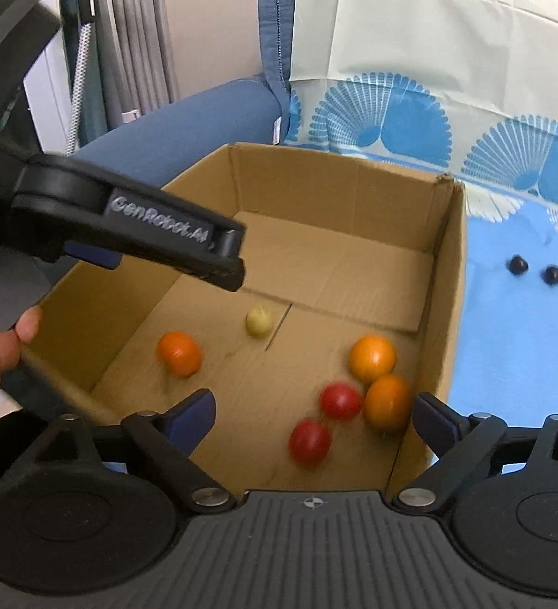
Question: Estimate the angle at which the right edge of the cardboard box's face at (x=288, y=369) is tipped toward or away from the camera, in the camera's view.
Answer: Toward by 4 deg

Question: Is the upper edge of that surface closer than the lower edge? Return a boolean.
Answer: False

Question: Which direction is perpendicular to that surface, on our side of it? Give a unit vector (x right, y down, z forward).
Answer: (-0.08, -0.69, -0.72)

